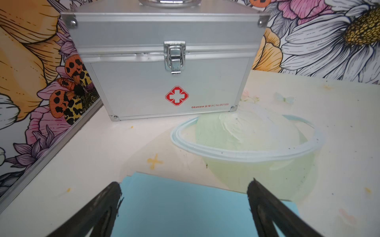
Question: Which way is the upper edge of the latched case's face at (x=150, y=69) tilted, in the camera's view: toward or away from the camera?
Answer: Toward

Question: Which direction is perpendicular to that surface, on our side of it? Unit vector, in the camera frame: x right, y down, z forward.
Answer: (0.16, 0.71, -0.69)

